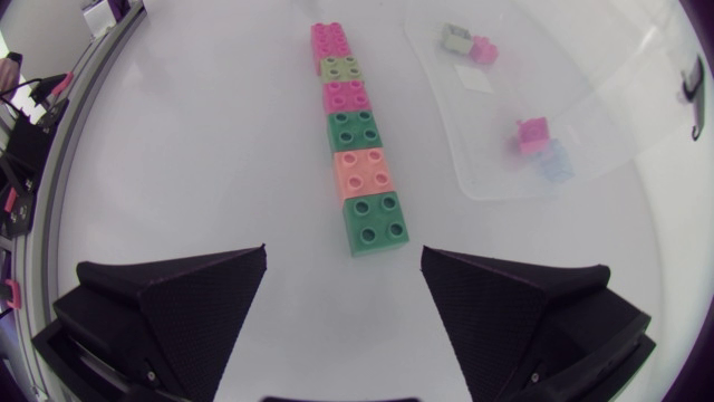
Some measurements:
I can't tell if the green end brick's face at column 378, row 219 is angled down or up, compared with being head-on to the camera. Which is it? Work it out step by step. Normal (right, down, forward): (0.08, -0.33, -0.94)
Result: up
